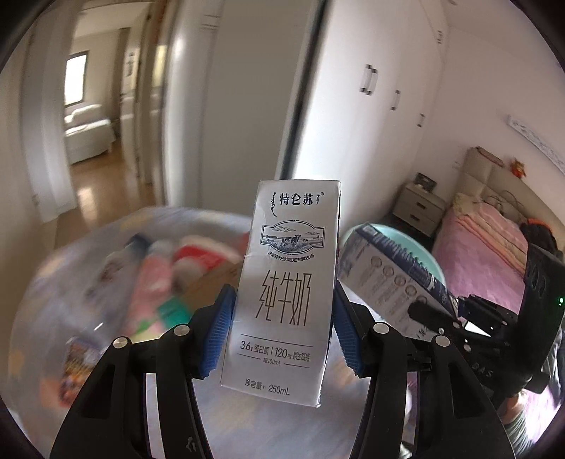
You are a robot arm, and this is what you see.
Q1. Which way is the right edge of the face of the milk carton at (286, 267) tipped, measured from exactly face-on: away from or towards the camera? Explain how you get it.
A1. Normal (right, down, forward): [-0.18, -0.39, -0.91]
Result: towards

